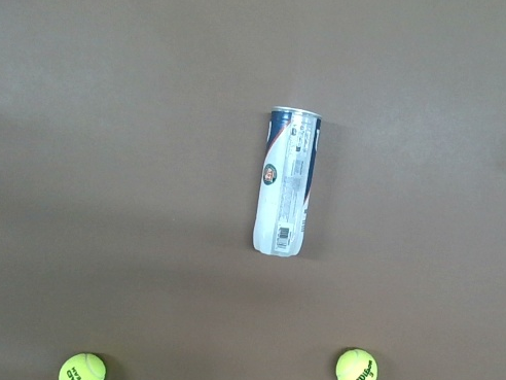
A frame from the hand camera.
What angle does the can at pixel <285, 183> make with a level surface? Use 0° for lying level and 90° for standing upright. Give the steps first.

Ends: lower <276, 255>; upper <296, 108>
Axis, upper to lower (right, down, forward): [-0.13, 0.99, 0.09]
Up: [-0.18, 0.05, -0.98]
Result: 1 degree

